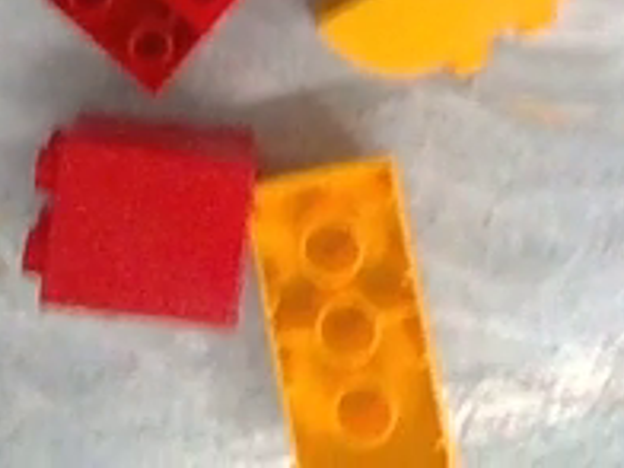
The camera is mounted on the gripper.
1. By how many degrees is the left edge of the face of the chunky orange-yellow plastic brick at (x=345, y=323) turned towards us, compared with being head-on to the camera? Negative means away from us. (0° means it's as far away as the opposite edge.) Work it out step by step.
Normal (right, down, forward): (-0.03, 0.21, -0.98)
Result: 0
